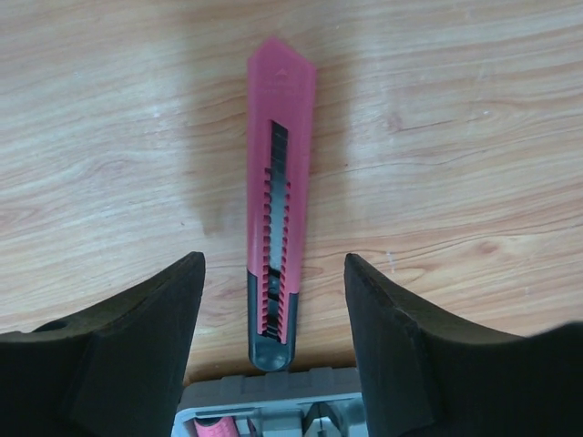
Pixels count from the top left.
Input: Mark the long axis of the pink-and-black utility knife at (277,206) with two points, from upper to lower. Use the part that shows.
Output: (283,39) and (271,371)
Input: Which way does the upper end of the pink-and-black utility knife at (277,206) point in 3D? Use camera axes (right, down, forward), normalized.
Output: [0.05, -0.86, -0.51]
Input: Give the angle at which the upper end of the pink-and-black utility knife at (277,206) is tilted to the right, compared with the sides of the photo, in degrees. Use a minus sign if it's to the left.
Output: 2
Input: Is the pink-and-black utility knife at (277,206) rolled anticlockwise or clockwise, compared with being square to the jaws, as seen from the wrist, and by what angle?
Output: Clockwise by 3 degrees
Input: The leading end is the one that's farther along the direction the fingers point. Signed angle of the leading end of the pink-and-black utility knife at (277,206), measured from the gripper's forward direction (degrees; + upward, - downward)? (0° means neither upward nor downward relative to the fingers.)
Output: 70
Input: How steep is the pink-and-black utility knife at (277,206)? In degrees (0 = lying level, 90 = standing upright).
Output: 3 degrees
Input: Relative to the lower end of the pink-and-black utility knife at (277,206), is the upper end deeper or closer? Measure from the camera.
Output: Closer
